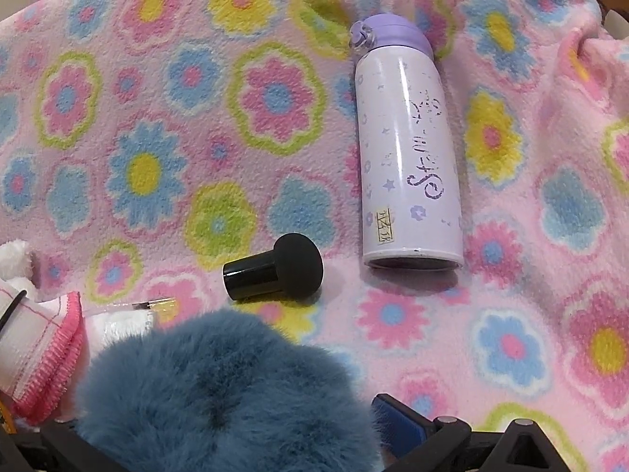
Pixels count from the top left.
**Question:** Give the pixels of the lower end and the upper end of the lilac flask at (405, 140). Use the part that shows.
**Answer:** (412, 270) and (382, 13)

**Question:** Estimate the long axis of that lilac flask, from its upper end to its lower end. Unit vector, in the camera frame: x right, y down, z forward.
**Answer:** [-0.03, 0.97, -0.24]

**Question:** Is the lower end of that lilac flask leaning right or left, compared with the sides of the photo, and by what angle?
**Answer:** 7 degrees right

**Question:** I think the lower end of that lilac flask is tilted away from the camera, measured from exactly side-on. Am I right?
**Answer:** Nope

